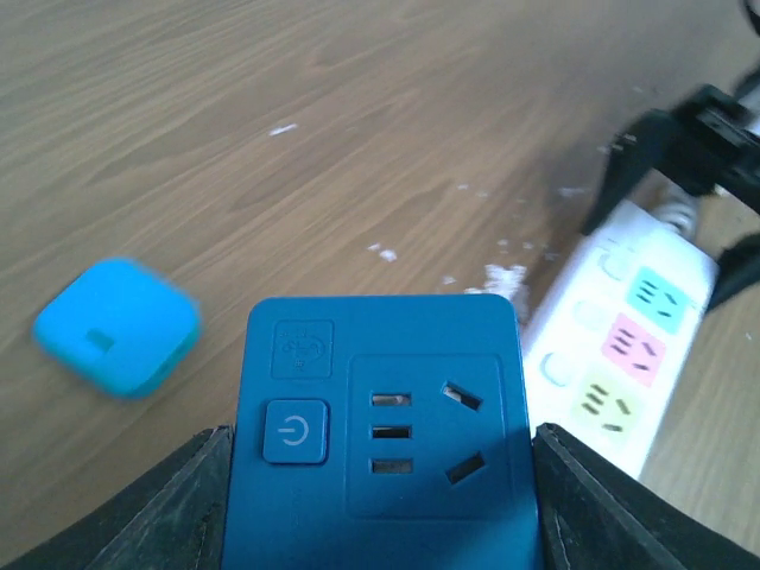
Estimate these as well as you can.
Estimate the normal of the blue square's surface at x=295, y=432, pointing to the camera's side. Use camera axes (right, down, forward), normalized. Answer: x=-0.05, y=-0.47, z=-0.88
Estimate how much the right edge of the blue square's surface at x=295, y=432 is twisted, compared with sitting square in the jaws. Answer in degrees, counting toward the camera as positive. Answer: 2
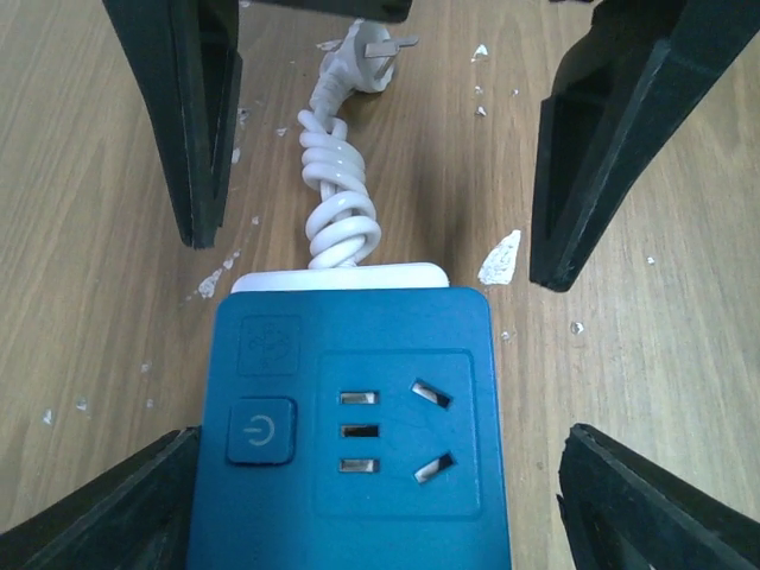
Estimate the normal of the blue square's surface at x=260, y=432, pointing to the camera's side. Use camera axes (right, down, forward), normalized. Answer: x=-0.09, y=-0.34, z=-0.93
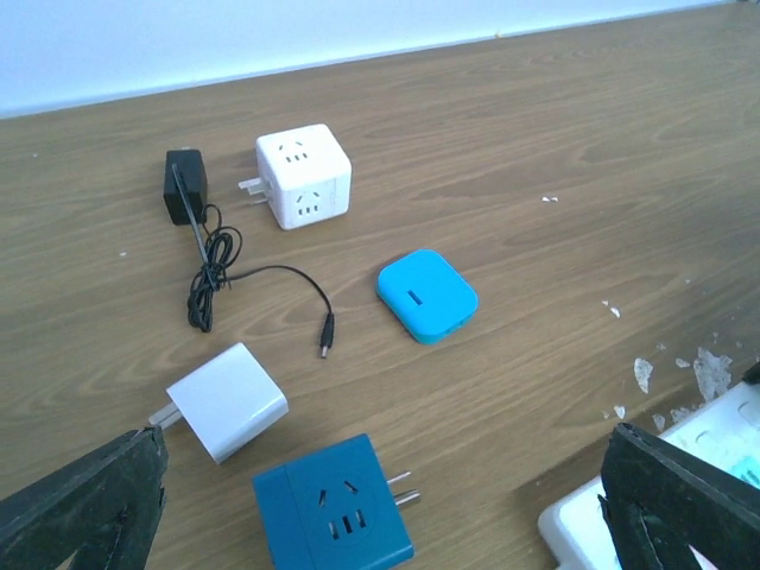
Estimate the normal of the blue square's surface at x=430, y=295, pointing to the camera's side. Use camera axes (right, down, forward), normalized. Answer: x=0.08, y=-0.55, z=-0.83
